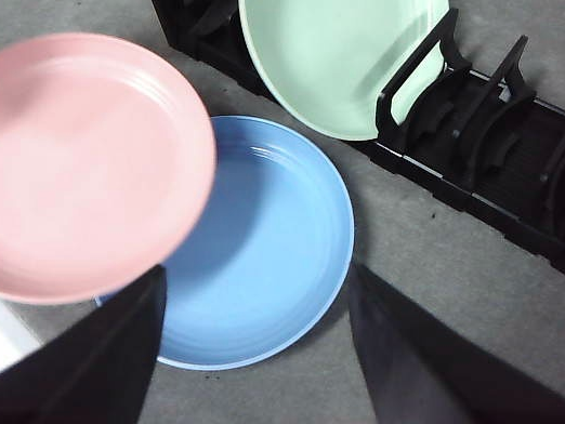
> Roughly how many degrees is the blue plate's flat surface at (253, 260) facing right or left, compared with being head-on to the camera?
8 degrees left
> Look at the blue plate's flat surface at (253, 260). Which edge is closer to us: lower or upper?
Lower
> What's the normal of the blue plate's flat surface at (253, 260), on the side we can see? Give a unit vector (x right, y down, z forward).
x=-0.08, y=-0.41, z=-0.91
